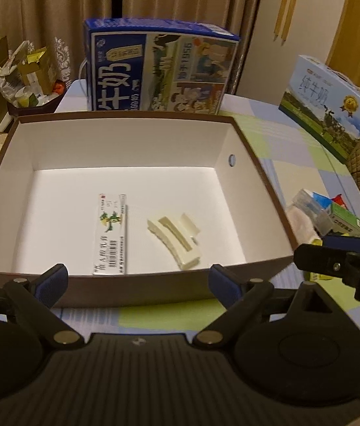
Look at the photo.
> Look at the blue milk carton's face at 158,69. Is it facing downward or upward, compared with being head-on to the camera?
Downward.
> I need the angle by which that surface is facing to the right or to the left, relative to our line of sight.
To the right by 21°.
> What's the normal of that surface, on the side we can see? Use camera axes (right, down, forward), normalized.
[0.35, 0.81, -0.47]
